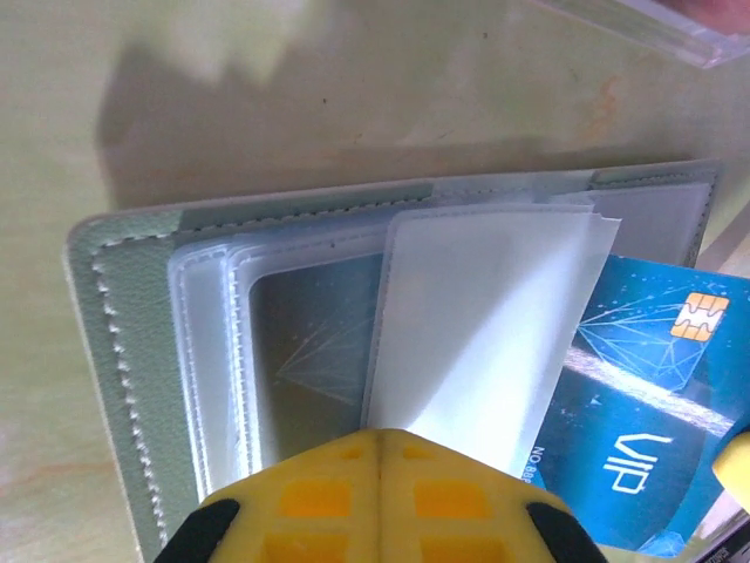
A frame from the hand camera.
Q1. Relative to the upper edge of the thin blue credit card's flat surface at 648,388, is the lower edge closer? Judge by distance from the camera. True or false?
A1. False.

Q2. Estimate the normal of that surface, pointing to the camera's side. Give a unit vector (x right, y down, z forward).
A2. x=-0.15, y=0.41, z=-0.90

